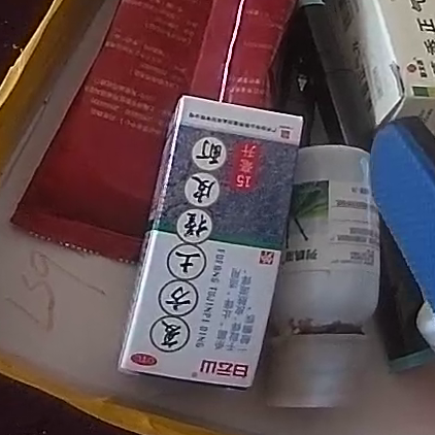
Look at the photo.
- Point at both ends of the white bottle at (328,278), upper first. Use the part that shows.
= (342,145) and (306,409)
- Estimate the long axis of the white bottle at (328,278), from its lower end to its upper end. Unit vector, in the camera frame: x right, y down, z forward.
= [0.14, -0.98, 0.15]
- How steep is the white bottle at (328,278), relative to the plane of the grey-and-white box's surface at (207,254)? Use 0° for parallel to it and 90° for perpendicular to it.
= 4°
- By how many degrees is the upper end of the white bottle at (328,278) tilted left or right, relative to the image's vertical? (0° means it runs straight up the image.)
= right by 8°
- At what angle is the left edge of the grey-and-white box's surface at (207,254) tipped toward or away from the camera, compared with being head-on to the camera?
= toward by 8°
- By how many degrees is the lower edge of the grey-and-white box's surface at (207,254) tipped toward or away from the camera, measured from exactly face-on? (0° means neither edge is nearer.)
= 0°
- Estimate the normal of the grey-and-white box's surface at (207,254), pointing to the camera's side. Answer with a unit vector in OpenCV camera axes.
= [0.16, -0.05, -0.99]
